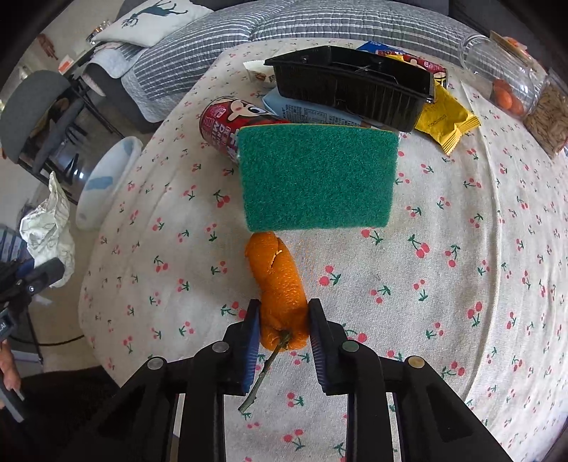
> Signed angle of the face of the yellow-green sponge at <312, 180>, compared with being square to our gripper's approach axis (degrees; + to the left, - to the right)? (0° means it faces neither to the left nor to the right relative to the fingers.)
0
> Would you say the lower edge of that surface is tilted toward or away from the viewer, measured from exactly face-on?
away
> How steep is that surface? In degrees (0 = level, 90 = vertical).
52°
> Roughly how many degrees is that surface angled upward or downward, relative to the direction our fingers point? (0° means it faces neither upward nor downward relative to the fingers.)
18° down
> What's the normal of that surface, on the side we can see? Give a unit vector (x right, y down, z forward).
[-0.01, 0.47, -0.88]
